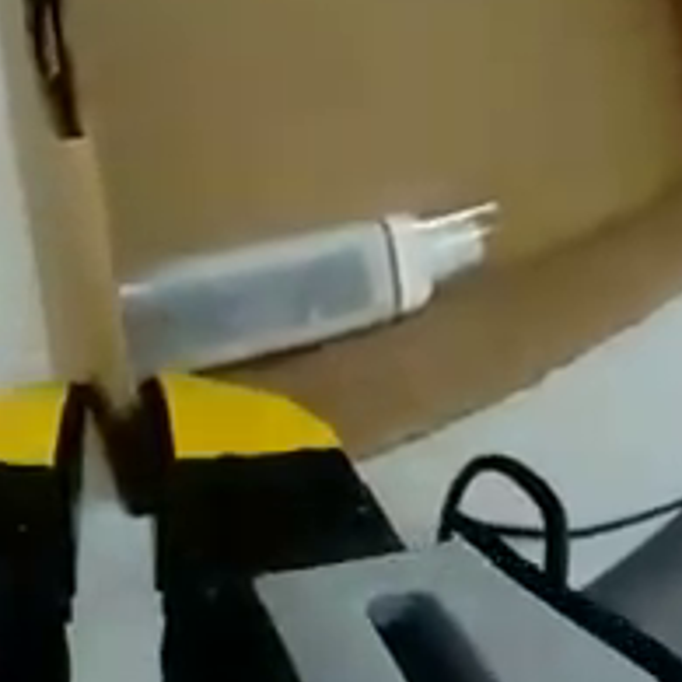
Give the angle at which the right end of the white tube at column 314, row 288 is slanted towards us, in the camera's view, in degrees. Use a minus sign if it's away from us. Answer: -30
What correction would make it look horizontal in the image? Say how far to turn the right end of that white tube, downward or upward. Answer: turn it 16 degrees down
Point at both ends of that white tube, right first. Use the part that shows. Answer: column 497, row 229 and column 126, row 335
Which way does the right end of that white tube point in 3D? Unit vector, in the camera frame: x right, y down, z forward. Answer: [0.84, -0.26, 0.48]
